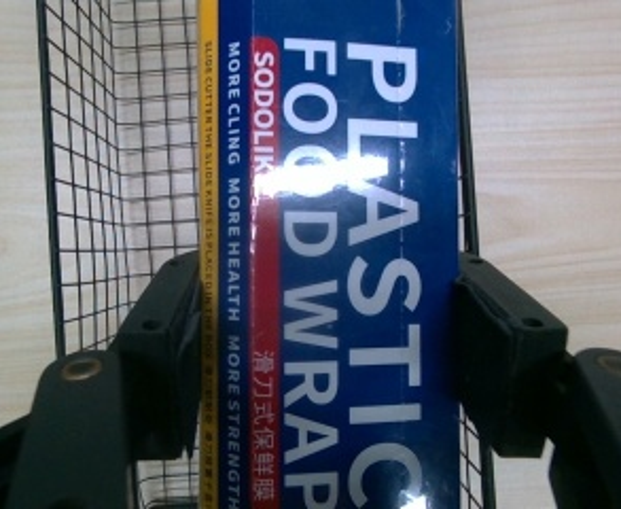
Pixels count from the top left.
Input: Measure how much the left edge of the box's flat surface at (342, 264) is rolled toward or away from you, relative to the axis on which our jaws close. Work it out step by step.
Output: Normal (right, down, forward): [0.20, -0.03, -0.98]
Line between the fingertips: [1.00, 0.00, 0.07]
Result: 8 degrees toward
